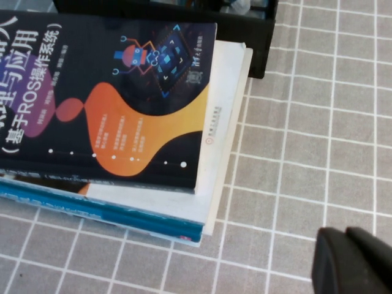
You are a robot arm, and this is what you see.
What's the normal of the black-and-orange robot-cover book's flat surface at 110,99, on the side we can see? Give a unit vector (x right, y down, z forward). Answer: (-0.04, -0.44, -0.90)
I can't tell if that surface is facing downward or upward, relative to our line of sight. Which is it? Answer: Up
